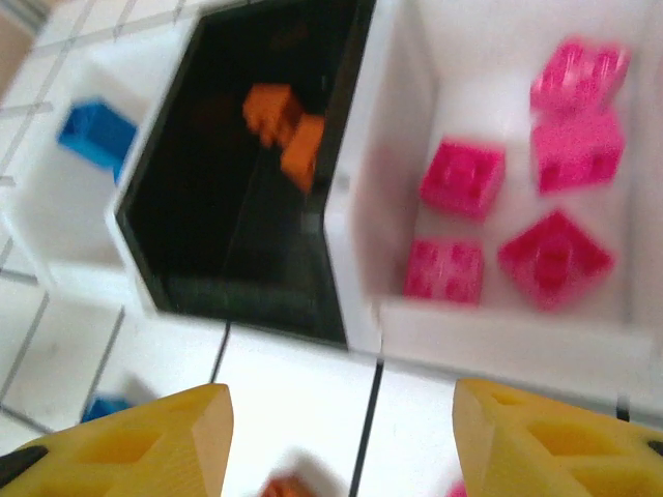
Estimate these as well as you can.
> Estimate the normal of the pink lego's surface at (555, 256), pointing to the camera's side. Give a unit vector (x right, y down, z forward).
x=-0.45, y=-0.36, z=-0.82
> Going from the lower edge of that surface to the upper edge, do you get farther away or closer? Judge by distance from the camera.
farther away
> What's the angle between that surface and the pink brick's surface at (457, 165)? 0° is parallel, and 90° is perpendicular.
3 degrees
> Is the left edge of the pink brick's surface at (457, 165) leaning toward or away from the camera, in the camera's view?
away from the camera
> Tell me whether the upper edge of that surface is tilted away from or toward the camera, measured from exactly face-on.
away from the camera
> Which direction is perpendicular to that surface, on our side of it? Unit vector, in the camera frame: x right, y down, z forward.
x=-0.42, y=-0.33, z=-0.85
